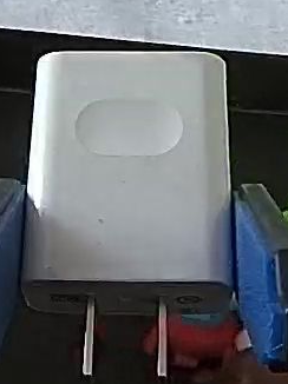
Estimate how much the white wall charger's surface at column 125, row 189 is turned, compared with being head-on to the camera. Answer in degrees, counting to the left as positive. 2
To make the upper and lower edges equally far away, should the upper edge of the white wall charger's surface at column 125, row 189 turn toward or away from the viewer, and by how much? turn it 27 degrees toward the viewer
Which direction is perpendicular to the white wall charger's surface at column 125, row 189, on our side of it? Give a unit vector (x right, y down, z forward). [-0.01, -0.45, -0.89]
